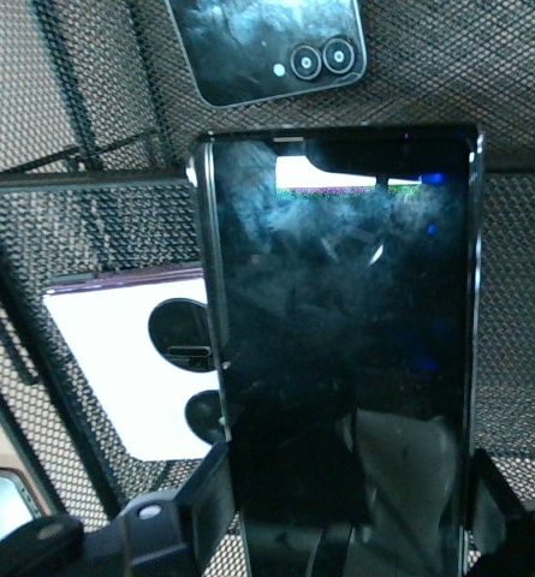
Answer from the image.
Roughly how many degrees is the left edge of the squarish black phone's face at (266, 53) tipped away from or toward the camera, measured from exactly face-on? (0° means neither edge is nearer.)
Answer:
18 degrees away from the camera
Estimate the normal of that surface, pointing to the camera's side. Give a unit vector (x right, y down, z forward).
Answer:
(-0.30, 0.46, -0.83)
